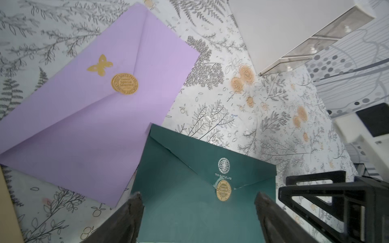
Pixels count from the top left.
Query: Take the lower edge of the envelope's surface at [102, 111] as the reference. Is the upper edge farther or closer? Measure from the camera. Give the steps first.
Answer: Normal (right, down, forward): (0.44, -0.25, -0.86)
Result: Farther
